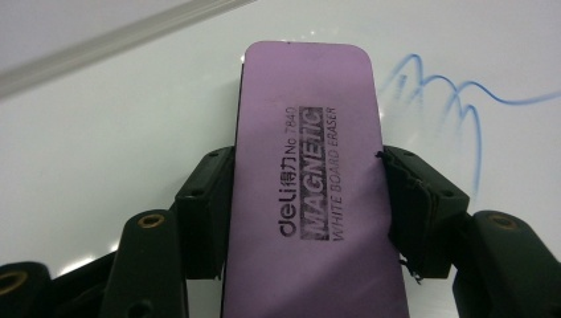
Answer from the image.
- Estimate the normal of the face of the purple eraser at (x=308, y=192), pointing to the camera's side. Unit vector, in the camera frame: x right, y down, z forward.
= x=0.04, y=-0.38, z=-0.92
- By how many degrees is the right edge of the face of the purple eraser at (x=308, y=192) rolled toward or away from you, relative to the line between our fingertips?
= Away by 2°
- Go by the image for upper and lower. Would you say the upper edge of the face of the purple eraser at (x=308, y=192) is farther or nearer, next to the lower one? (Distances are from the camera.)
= Farther
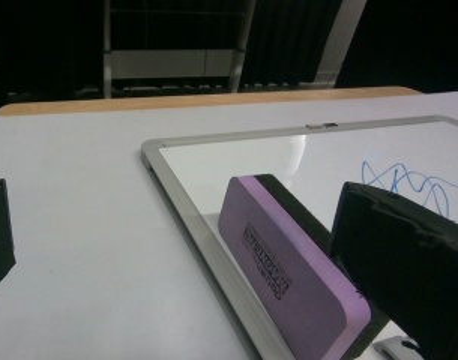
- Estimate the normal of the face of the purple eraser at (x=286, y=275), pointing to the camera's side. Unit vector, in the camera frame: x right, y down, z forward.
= x=-0.86, y=0.04, z=-0.51
